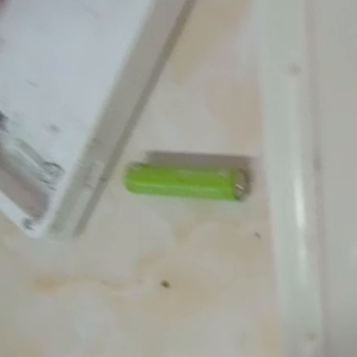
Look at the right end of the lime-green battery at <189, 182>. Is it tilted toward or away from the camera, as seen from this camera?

Toward the camera.

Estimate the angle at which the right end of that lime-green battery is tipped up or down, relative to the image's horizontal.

Down by 3°.

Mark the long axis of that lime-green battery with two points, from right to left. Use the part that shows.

<249, 185> and <125, 178>

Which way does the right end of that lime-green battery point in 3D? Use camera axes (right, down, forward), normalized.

x=0.78, y=0.03, z=-0.63

